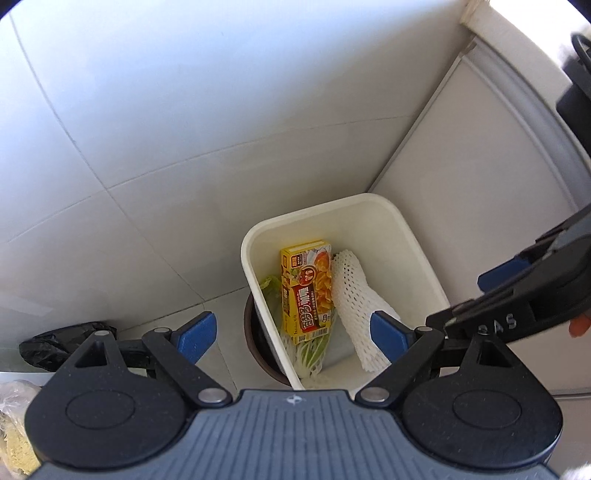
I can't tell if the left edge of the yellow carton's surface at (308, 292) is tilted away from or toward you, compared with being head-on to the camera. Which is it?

toward me

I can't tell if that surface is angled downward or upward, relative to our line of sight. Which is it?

downward

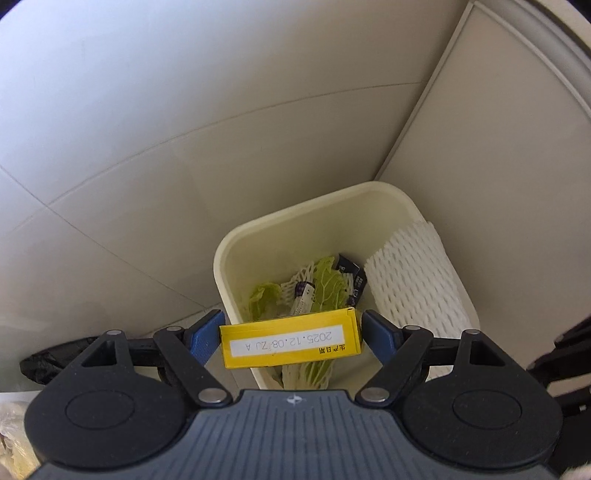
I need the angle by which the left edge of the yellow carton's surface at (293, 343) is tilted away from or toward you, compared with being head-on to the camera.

away from me by 9°

